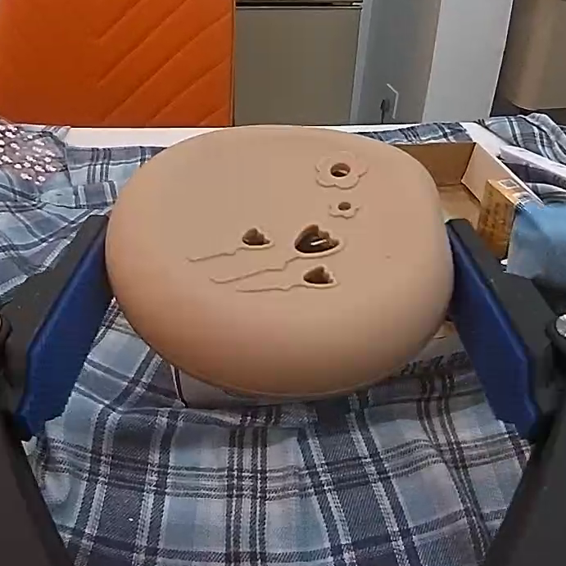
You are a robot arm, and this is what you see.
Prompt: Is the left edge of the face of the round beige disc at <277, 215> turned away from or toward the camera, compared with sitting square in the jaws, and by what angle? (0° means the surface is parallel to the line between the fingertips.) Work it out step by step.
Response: Normal (right, down, forward): (0.04, -0.60, -0.80)
Line between the fingertips: (1.00, 0.00, 0.03)
Result: 1 degree toward

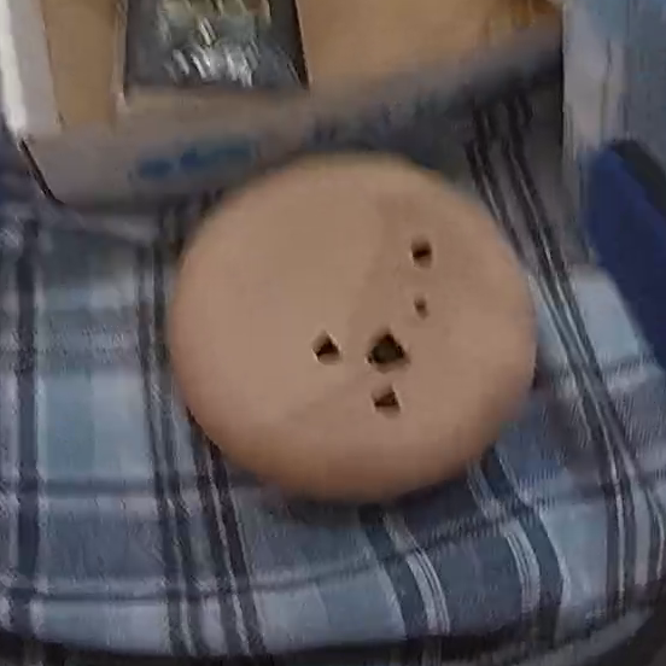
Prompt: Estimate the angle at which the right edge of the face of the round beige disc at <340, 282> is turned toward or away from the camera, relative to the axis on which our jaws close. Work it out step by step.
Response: Normal (right, down, forward): (0.14, -0.28, -0.95)
Line between the fingertips: (1.00, -0.02, 0.08)
Result: 4 degrees away

